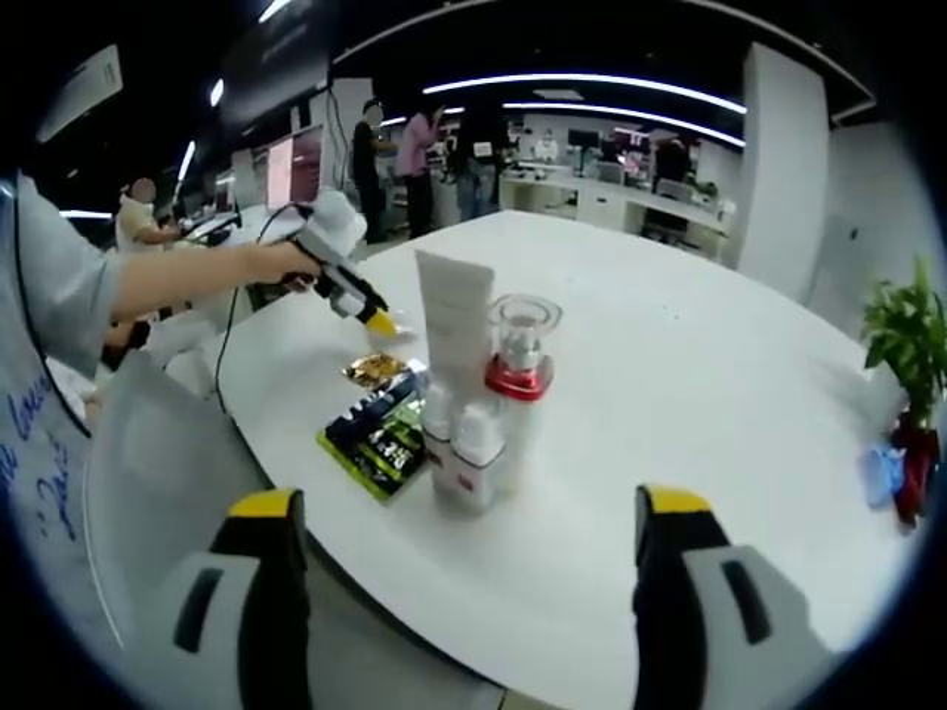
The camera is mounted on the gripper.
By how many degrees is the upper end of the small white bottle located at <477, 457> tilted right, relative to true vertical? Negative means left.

2

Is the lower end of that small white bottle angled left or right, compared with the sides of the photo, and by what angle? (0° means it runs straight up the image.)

3 degrees left.

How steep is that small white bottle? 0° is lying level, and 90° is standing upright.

83 degrees.

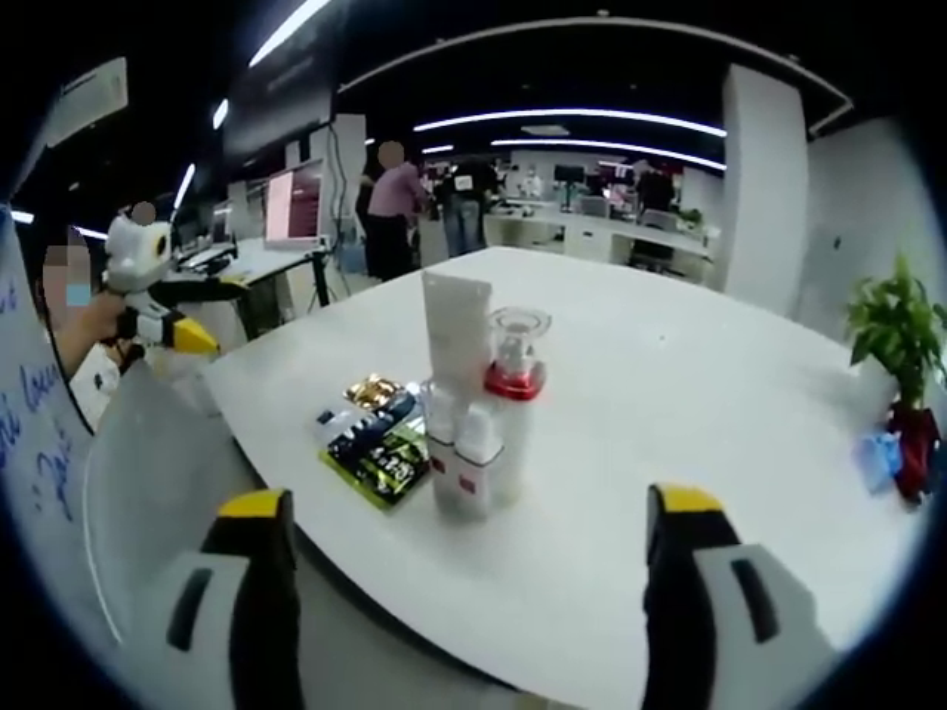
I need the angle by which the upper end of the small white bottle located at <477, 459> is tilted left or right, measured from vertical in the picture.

4 degrees right.

